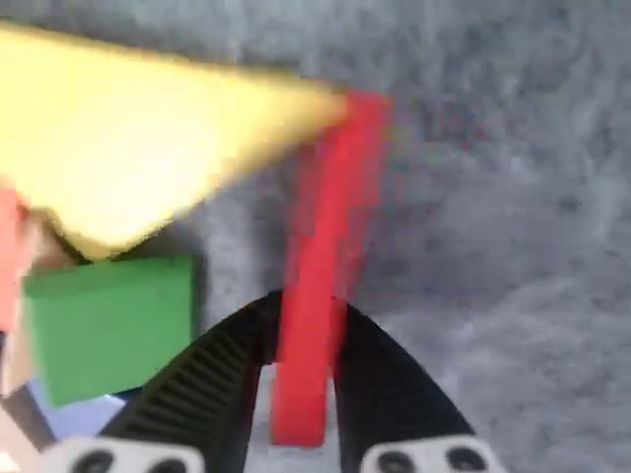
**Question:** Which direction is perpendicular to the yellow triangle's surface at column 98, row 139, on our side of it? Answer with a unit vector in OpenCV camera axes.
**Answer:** x=-0.12, y=0.49, z=-0.86

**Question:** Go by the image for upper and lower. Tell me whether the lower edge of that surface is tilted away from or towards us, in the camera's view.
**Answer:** away

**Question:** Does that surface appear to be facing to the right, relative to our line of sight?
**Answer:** no

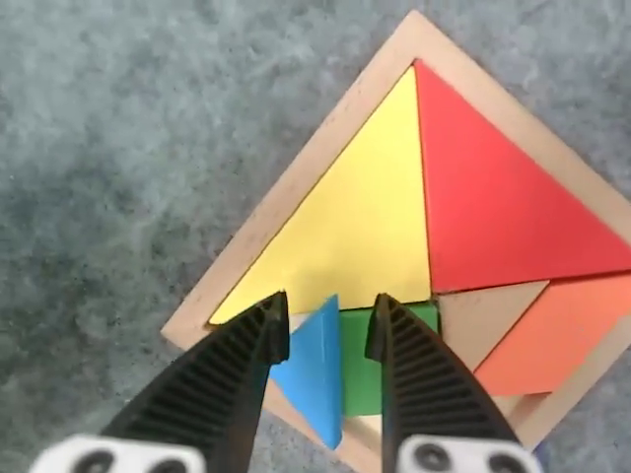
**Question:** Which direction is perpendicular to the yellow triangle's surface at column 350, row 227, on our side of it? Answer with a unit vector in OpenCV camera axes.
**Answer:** x=0.03, y=0.14, z=-0.99

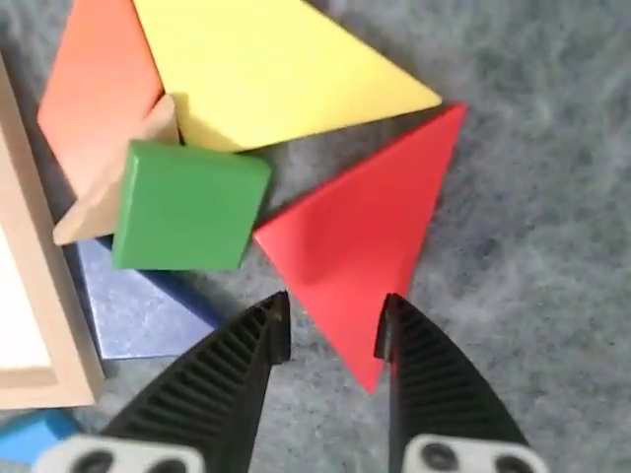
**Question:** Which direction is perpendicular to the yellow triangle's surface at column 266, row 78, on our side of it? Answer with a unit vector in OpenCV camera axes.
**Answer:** x=-0.01, y=0.41, z=-0.91

